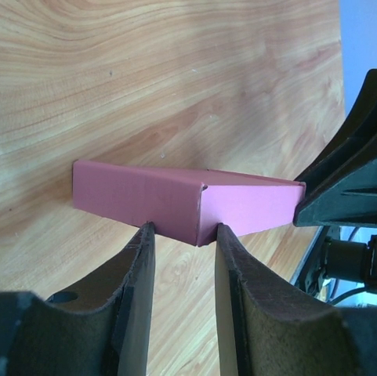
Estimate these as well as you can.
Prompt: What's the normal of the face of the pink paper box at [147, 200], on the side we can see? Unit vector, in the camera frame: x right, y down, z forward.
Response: [-0.56, 0.07, -0.82]

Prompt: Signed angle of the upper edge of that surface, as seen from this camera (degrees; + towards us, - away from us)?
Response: 8

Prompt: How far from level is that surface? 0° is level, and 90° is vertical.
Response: 88°.

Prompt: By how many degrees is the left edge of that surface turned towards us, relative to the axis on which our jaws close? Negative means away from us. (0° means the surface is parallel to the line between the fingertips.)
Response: -35

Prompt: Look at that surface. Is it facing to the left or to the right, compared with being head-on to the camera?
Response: Left.

